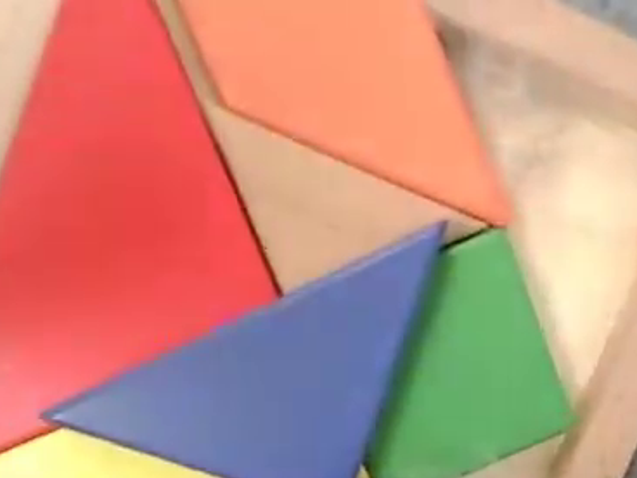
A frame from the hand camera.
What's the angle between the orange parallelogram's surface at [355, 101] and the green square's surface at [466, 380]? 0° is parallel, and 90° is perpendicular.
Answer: 1 degree.
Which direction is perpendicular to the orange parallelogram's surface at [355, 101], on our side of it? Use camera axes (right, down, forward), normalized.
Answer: x=-0.02, y=-0.05, z=-1.00
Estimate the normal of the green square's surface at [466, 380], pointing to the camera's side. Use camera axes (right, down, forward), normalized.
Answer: x=-0.01, y=-0.08, z=-1.00
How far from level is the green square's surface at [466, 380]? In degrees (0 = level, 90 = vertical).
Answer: 2 degrees.
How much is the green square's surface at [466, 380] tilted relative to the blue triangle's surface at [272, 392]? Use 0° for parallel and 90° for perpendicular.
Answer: 3 degrees.
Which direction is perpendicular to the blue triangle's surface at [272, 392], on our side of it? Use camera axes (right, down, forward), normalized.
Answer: x=-0.06, y=-0.12, z=-0.99
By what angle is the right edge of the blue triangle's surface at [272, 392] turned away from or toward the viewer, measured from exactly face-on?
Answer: 7 degrees toward.
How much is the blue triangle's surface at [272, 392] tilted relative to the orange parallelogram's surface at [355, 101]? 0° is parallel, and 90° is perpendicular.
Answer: 4 degrees.
